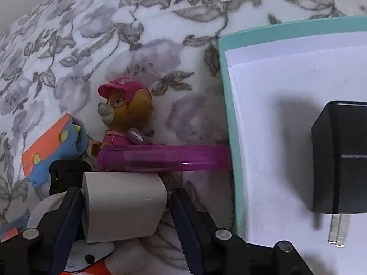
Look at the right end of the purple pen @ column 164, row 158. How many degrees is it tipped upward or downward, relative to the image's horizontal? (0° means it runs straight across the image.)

0 deg.

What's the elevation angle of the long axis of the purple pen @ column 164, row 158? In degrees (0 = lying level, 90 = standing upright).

22 deg.

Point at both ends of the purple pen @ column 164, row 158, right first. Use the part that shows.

column 231, row 157 and column 97, row 158

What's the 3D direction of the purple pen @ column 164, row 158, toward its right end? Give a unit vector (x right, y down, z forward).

(0.99, -0.01, 0.12)

